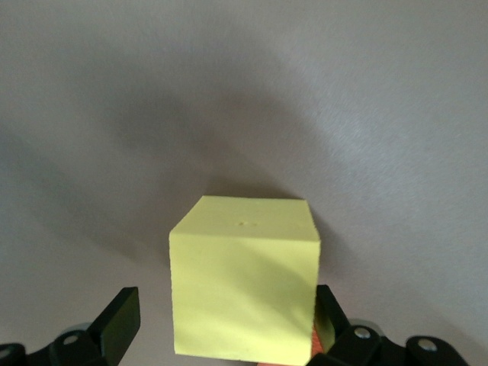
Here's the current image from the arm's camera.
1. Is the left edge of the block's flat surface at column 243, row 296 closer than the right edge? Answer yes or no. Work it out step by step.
Normal (right, down, forward): x=-0.12, y=0.21, z=-0.97
Result: no
